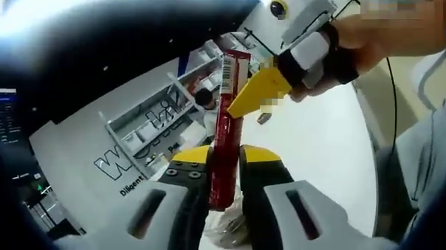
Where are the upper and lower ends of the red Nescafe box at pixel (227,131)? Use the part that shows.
(234,50) and (220,210)
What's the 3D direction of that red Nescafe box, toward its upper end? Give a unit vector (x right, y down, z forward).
x=0.09, y=-1.00, z=-0.02
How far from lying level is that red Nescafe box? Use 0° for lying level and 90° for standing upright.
40 deg
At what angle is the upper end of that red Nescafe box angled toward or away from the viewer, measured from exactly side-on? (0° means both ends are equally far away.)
Toward by 5 deg
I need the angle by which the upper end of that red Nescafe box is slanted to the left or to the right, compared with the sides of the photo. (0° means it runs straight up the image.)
Right by 5 deg
